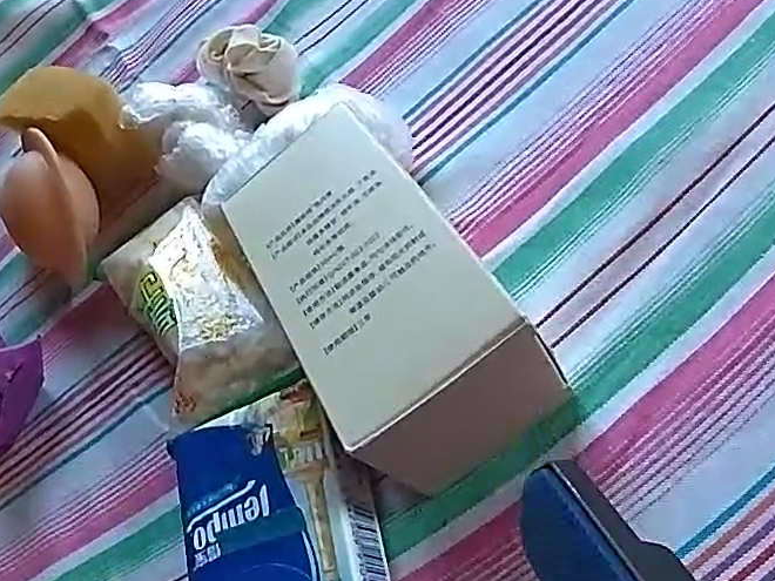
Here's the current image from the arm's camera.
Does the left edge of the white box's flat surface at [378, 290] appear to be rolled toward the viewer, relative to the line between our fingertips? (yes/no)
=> No
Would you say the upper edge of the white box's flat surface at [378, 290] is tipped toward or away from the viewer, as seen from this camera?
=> Away
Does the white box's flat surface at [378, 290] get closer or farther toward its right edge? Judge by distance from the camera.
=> Closer
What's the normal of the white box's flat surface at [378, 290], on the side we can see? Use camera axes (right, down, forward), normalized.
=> x=-0.44, y=-0.42, z=-0.80
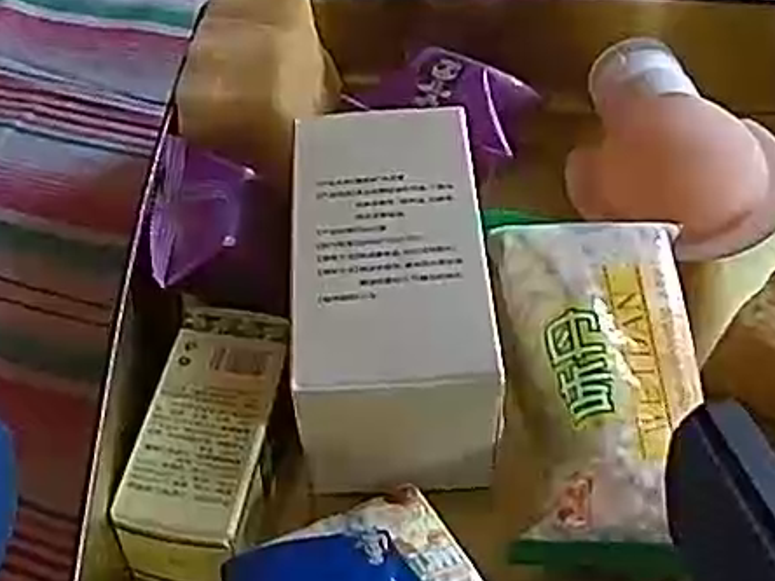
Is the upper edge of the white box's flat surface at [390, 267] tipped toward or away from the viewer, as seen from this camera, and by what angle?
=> Away by 40°
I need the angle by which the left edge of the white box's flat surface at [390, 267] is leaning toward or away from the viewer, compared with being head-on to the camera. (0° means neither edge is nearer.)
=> Away by 3°
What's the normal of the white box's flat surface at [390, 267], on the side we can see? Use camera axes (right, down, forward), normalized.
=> x=-0.05, y=-0.63, z=-0.78
